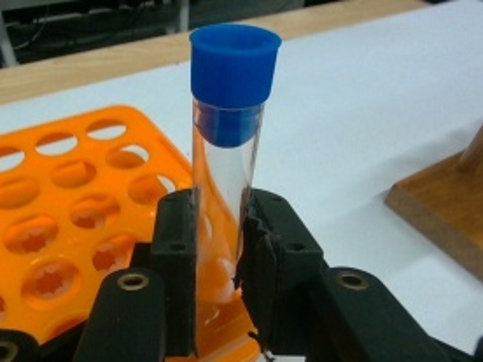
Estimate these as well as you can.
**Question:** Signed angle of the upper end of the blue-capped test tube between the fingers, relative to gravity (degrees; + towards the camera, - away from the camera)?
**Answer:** -1

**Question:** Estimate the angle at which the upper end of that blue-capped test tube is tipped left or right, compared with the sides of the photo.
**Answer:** Right by 4 degrees

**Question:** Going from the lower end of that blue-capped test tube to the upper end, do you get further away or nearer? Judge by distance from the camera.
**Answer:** Nearer

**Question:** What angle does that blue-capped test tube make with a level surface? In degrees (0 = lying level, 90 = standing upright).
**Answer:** 87 degrees

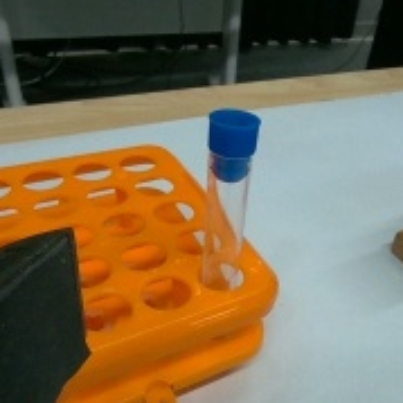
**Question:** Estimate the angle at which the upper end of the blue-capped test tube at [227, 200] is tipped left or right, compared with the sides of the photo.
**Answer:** Right by 5 degrees

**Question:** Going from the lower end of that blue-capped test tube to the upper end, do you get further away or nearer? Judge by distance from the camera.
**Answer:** Nearer

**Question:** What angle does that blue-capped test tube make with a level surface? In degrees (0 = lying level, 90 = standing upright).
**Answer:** 88 degrees

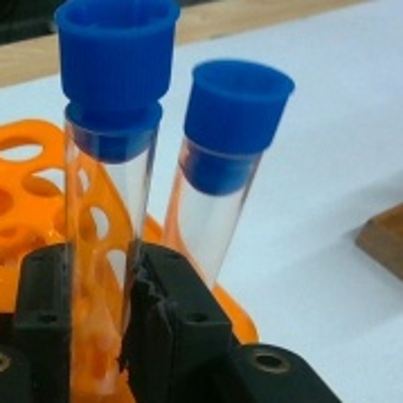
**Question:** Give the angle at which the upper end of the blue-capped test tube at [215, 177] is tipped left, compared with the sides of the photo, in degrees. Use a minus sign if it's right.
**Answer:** -15

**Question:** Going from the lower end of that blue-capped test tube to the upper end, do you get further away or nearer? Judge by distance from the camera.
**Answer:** Nearer

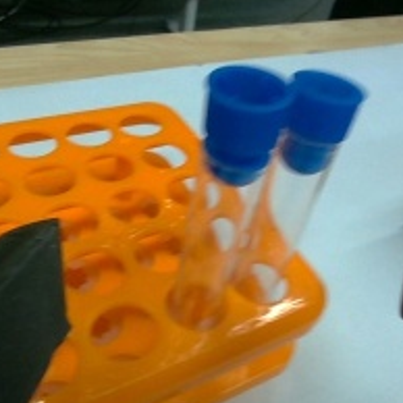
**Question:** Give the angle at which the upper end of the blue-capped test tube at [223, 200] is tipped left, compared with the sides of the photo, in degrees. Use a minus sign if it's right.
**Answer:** -15

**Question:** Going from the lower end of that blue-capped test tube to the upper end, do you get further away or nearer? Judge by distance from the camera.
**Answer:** Nearer

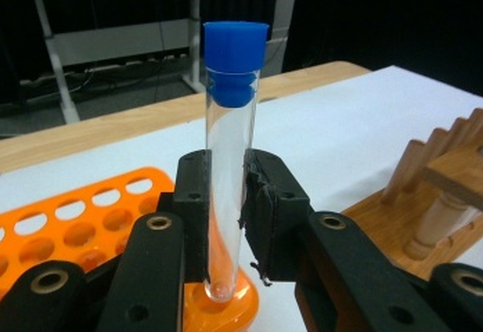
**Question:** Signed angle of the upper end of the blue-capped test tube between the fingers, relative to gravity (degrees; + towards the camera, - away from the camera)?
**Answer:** -7

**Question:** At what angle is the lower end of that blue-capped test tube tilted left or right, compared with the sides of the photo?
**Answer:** Left by 3 degrees

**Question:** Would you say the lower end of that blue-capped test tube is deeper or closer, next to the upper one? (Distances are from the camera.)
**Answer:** Deeper

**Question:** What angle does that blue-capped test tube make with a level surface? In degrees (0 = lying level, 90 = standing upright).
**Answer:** 83 degrees

